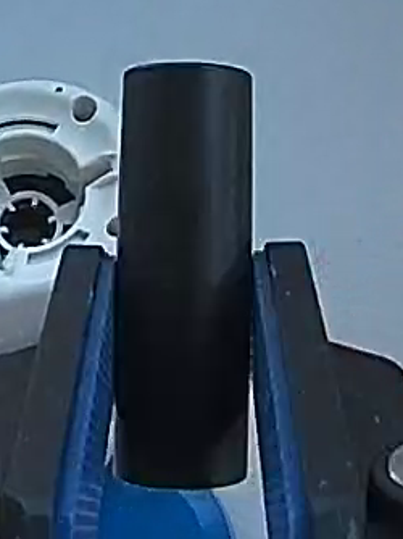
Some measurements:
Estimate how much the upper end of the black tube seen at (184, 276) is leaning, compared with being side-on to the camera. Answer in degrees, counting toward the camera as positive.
8

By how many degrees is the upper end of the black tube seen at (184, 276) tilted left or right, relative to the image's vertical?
2 deg right

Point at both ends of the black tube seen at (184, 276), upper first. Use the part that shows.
(191, 63) and (177, 488)

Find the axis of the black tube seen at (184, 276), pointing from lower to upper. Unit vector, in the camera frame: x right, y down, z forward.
x=0.03, y=-0.99, z=-0.12

